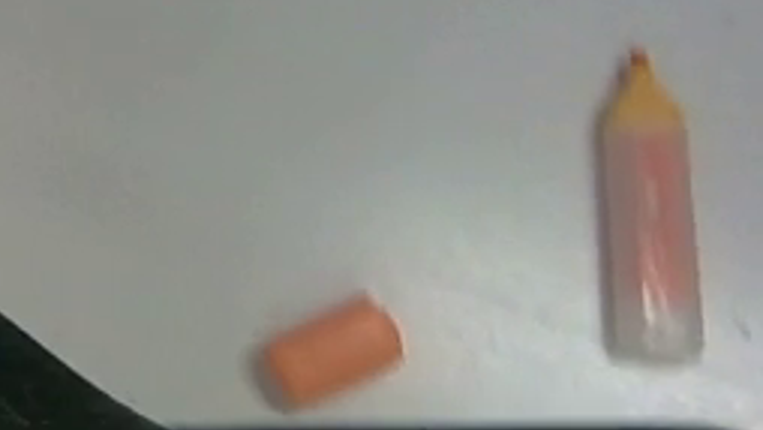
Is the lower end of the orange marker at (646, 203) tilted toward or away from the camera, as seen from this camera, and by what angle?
18 deg toward
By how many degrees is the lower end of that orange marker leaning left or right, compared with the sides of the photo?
4 deg right
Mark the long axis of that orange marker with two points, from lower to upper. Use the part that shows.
(657, 361) and (635, 49)
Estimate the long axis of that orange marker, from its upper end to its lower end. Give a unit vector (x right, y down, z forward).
(-0.03, 0.96, -0.29)
